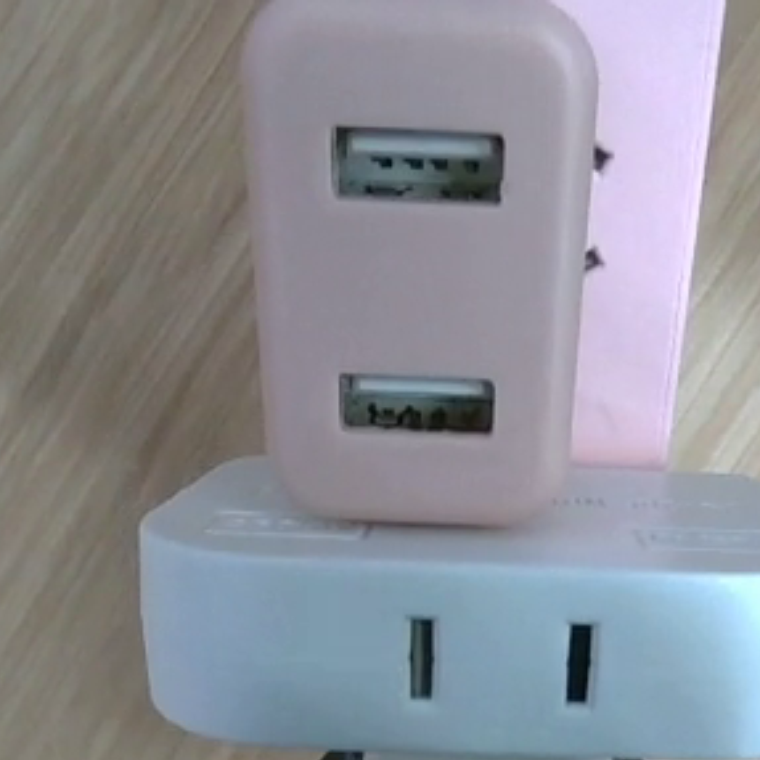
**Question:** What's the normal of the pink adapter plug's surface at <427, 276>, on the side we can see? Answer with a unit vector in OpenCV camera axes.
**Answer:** [-0.13, 0.24, -0.96]

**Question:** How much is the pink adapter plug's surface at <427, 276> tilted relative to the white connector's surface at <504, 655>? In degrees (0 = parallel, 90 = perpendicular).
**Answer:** 10 degrees

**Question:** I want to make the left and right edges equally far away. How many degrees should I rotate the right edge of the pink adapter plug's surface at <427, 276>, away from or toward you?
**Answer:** turn it away from me by 5 degrees

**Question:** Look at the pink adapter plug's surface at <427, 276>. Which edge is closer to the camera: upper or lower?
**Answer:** upper

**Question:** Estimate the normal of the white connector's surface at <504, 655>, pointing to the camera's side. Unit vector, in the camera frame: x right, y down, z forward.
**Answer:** [-0.11, 0.07, -0.99]

